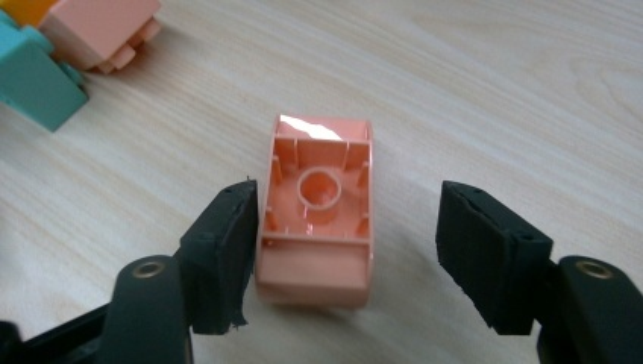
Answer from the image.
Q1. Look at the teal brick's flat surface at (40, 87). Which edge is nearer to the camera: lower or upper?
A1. The upper edge

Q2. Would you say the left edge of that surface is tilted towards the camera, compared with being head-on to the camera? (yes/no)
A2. Yes

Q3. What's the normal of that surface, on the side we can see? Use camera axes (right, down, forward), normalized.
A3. x=0.86, y=0.47, z=-0.18

